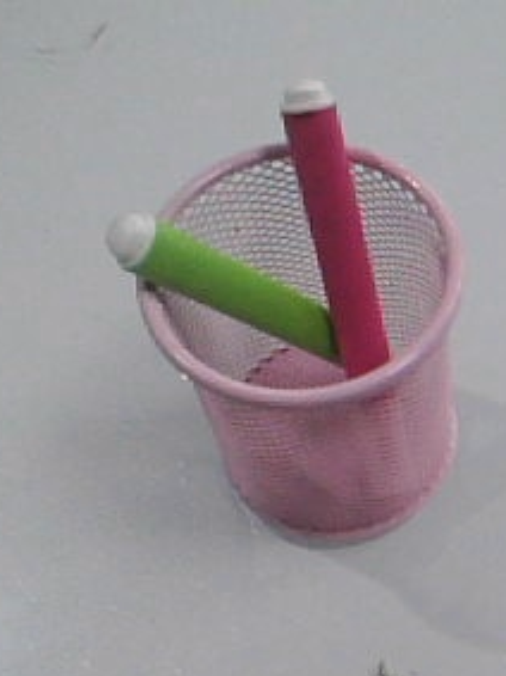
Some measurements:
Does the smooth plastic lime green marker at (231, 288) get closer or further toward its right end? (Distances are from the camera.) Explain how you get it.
Ends: right (346, 343); left (109, 229)
Axis, left to right (right, down, forward): (0.66, 0.28, 0.69)
Result: further
